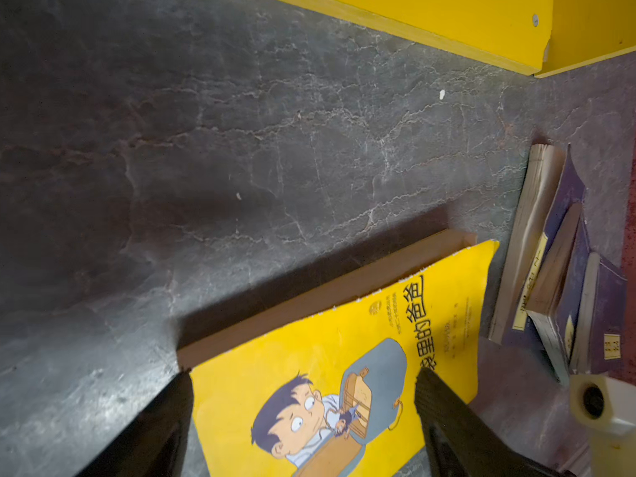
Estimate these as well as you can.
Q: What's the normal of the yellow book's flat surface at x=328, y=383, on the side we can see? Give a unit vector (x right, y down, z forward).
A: [0.52, 0.20, -0.83]
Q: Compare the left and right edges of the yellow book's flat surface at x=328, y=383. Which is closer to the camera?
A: the left edge
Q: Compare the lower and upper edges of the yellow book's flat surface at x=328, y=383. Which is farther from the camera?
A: the lower edge
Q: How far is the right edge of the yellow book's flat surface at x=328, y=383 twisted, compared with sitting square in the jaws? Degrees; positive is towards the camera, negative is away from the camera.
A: -28
